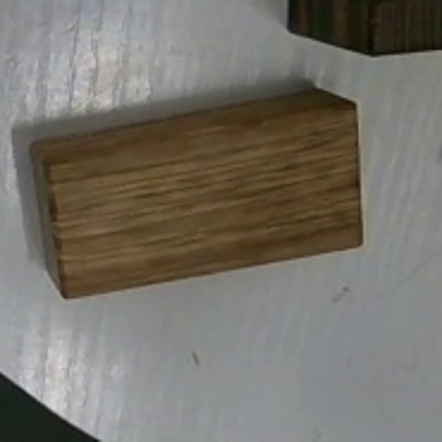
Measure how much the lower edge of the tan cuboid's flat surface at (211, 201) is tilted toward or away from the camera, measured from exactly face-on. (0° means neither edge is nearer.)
away by 18 degrees
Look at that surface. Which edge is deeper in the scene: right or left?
right
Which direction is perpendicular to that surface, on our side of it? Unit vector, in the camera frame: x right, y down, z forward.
x=0.36, y=0.31, z=-0.88
